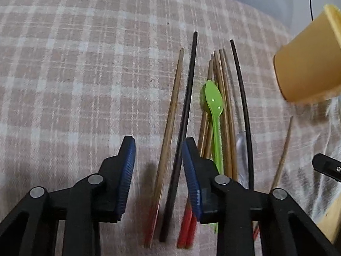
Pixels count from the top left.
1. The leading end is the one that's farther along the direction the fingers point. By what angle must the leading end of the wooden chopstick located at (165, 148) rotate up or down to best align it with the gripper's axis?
Turn it 51 degrees down.
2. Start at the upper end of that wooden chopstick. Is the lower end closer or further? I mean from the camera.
Closer.
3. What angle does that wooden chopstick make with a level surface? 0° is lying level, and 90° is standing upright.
1 degree.
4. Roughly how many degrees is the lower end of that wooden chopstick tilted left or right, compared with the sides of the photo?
10 degrees left.
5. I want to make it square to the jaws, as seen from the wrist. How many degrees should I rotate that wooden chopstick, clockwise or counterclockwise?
Turn it 13 degrees counterclockwise.
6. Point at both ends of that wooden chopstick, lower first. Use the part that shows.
(146, 247) and (182, 48)
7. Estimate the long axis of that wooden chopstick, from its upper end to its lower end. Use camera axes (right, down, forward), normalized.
x=-0.16, y=0.96, z=-0.24
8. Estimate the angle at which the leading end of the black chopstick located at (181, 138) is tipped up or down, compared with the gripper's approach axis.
53 degrees up.
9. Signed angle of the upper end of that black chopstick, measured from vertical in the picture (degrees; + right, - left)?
9
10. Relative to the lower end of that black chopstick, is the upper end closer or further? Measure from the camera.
Further.
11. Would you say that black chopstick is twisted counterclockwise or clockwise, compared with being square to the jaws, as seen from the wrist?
Clockwise.
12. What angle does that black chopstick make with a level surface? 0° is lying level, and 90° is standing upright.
1 degree.
